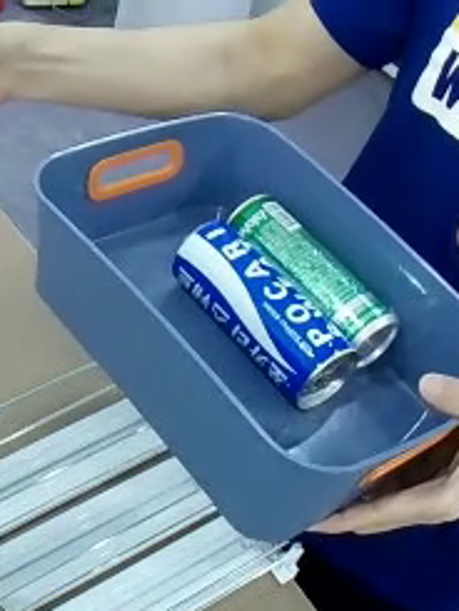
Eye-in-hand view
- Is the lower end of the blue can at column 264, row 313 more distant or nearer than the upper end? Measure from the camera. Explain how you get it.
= Ends: lower column 337, row 391; upper column 189, row 236
Axis, upper to lower (right, down, forward): (0.62, 0.66, -0.42)
Result: Nearer.
